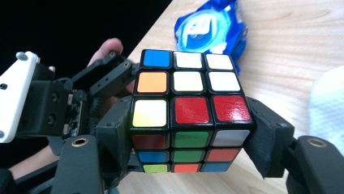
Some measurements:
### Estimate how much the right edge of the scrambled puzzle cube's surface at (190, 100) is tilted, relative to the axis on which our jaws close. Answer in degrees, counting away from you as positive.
2

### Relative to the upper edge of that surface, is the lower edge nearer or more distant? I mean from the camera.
Nearer.

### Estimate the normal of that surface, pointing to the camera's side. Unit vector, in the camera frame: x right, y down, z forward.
x=0.04, y=-0.63, z=-0.78

